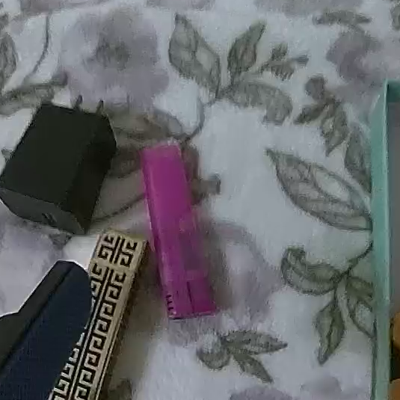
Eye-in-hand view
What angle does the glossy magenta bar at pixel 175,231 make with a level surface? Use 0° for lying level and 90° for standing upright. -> 2°
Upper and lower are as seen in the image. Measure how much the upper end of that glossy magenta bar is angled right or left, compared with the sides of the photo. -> left by 11°
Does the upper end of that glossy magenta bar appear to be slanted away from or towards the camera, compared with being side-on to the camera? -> away
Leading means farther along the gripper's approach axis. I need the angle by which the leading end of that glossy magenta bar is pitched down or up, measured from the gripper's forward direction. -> up by 43°
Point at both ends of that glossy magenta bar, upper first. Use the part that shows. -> 159,143 and 194,318
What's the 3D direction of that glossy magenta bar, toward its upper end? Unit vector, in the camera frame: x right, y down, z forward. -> (-0.19, -0.89, 0.42)
